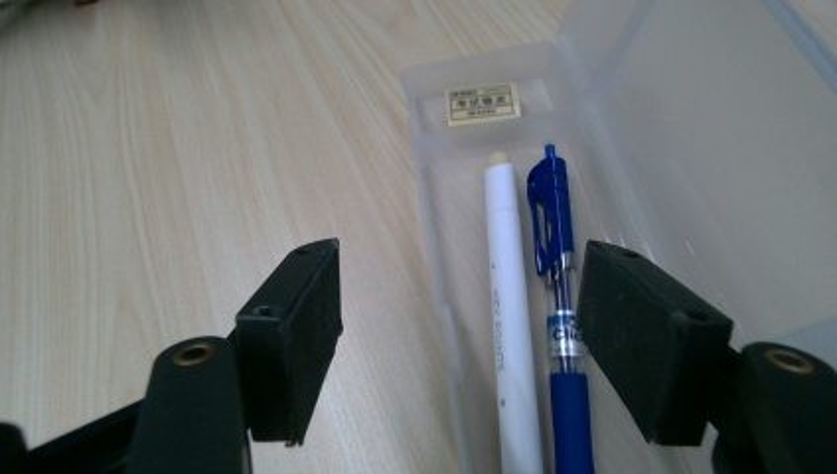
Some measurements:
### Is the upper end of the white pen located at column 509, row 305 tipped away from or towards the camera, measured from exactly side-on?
away from the camera

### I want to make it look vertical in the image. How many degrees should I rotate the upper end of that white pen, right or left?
turn it 5° right

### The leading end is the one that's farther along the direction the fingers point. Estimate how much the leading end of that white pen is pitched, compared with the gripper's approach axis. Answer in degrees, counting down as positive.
-47

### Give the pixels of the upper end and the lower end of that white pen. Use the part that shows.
column 497, row 154 and column 523, row 473

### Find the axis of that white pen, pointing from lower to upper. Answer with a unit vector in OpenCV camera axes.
[0.01, -0.91, 0.42]

